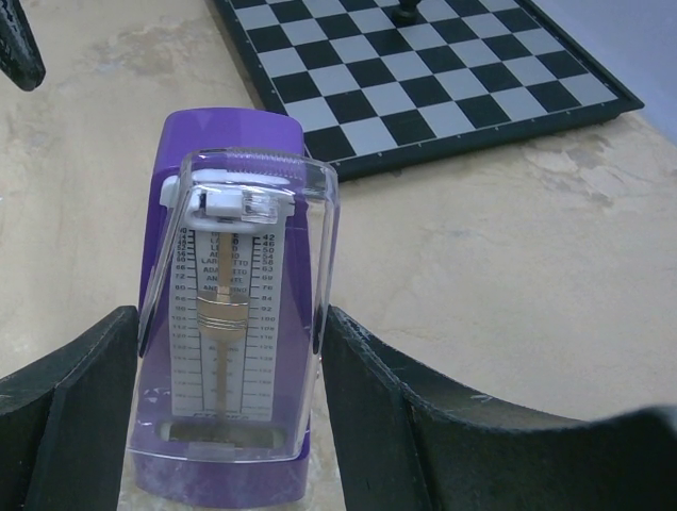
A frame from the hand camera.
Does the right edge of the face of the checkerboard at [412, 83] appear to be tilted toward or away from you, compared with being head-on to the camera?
Away from me
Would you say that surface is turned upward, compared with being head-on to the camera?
Yes
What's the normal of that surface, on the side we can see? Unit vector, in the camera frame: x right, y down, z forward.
[0.20, -0.52, -0.83]
